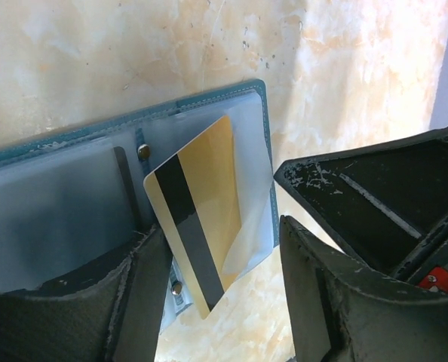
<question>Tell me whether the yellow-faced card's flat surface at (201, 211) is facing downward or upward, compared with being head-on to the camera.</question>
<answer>Downward</answer>
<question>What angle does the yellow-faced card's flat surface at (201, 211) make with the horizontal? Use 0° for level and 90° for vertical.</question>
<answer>11°</answer>
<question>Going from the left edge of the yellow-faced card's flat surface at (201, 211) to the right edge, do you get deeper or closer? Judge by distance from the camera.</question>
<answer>Deeper</answer>
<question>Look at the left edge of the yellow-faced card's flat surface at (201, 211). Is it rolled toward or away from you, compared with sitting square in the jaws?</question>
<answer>Toward me</answer>
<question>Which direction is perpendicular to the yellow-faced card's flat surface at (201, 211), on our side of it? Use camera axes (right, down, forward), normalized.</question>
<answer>(0.81, 0.13, -0.57)</answer>
